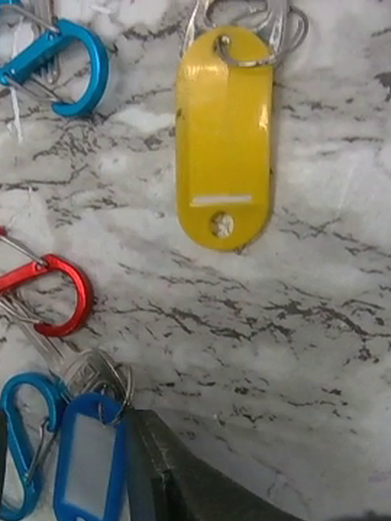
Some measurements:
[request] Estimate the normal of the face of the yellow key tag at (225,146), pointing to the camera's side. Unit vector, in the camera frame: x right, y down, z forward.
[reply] [-0.30, 0.10, -0.95]
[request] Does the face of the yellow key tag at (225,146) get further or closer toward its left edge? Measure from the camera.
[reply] Further
